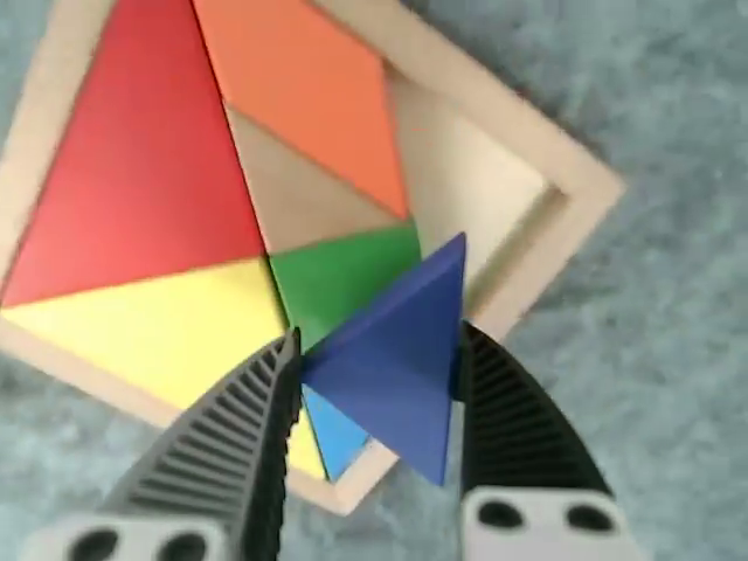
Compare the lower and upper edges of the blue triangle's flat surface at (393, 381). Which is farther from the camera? Lower.
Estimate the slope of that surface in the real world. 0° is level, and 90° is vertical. 9 deg.
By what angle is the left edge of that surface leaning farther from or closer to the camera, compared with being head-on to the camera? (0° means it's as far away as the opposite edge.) 1 deg farther.
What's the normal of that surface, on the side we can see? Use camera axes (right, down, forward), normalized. [-0.04, 0.48, -0.88]
